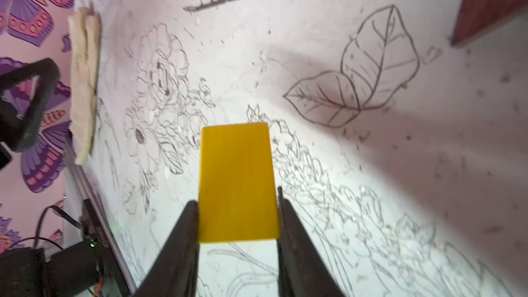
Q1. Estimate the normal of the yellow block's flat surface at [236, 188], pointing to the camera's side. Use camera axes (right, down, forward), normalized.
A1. [0.00, -0.30, -0.96]

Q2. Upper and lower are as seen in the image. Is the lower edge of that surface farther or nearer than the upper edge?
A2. nearer

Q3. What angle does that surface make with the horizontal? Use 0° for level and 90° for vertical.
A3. 51°

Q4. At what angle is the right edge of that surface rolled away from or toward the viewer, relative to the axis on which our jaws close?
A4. 6° toward the viewer

